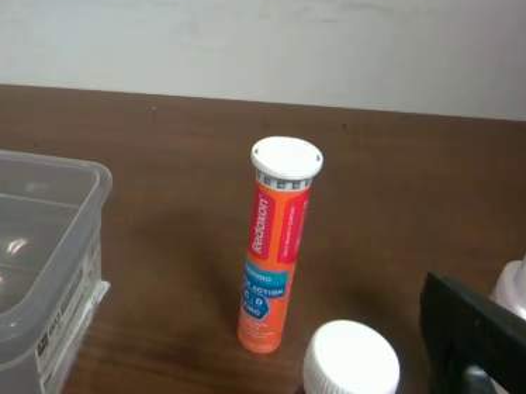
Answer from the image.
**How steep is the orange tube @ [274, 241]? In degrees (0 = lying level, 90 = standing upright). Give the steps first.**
Ends: lower [258, 353]; upper [289, 137]
Axis, upper to lower (right, down, forward): [-0.10, 0.78, 0.62]
Up: [0.12, -0.81, -0.57]
Result: 87 deg

